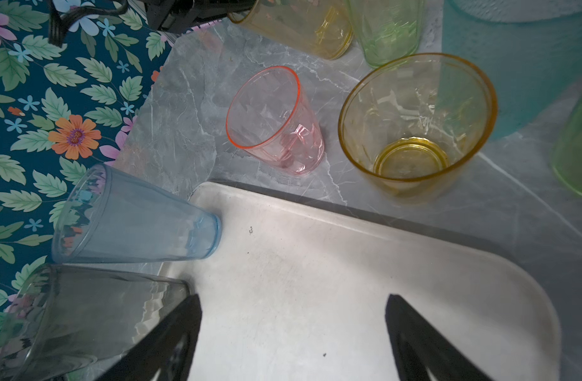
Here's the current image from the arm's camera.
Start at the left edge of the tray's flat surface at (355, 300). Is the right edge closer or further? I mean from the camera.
closer

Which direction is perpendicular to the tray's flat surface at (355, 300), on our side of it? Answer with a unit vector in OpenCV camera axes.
[-0.48, -0.32, -0.82]

